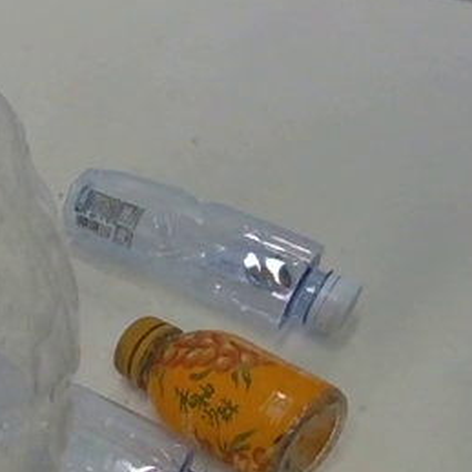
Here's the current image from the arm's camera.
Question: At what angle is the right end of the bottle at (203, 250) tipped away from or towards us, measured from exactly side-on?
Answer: Towards us by 8 degrees.

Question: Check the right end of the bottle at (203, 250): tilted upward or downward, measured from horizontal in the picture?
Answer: Downward.

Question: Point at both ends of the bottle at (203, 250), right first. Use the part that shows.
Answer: (352, 310) and (66, 194)

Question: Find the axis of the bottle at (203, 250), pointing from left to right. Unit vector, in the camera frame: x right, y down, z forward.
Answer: x=0.91, y=0.40, z=-0.10

